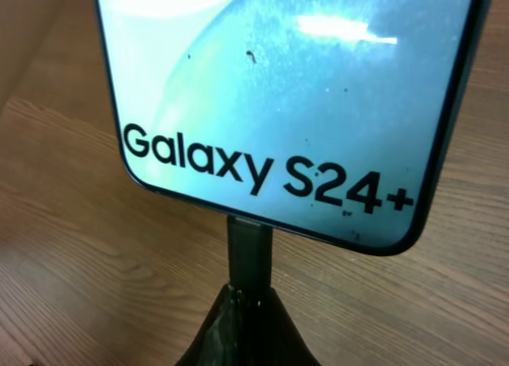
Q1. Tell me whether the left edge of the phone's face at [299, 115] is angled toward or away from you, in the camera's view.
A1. away

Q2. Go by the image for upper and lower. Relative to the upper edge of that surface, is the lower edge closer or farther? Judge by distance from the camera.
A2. farther

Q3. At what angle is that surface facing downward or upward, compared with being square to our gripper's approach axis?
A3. 0 degrees

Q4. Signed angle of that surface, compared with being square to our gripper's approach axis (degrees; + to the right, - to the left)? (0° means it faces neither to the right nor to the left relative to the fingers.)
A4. -21

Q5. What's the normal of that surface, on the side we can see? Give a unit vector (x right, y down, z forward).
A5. x=-0.38, y=0.39, z=-0.84

